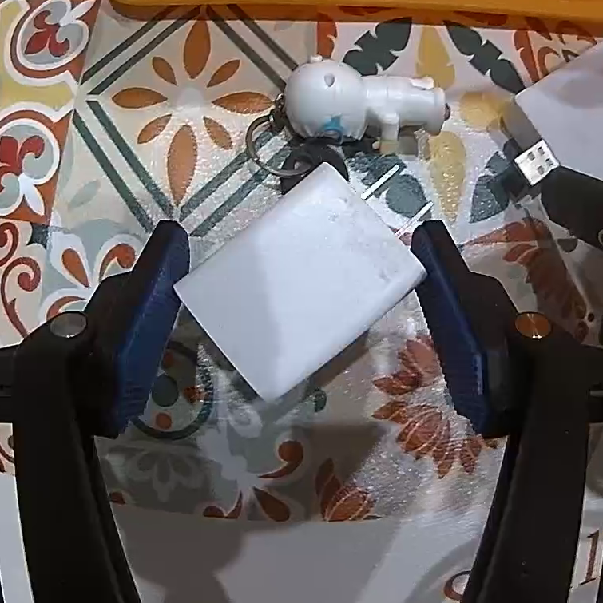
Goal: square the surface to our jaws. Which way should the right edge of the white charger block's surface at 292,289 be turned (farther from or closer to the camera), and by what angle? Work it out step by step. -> Normal (right, down, forward): [-0.01, -0.04, -1.00]
Line between the fingertips: [1.00, 0.00, 0.02]
Result: turn it 1° farther from the camera
